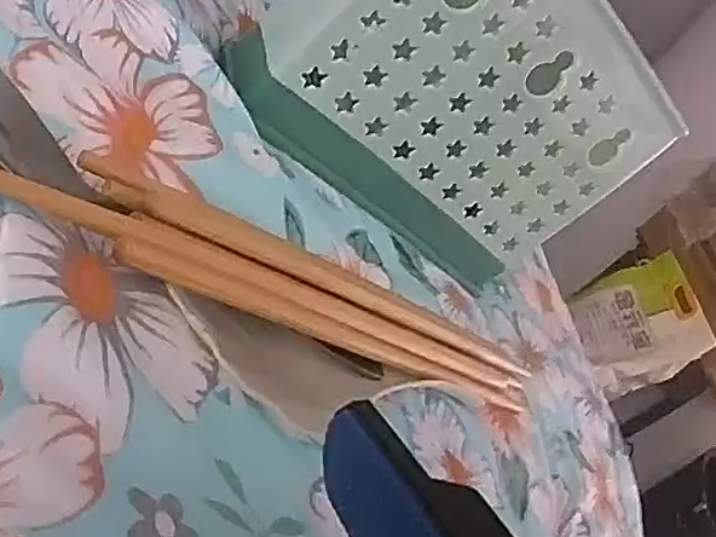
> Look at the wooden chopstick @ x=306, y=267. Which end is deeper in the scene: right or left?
The right end.
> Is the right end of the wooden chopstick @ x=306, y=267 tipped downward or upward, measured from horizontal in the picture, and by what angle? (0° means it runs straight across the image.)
25 degrees downward.
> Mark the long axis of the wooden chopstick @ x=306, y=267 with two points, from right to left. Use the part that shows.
x=529, y=373 and x=77, y=163
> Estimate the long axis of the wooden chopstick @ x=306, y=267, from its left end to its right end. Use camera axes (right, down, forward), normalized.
[0.60, 0.30, 0.74]
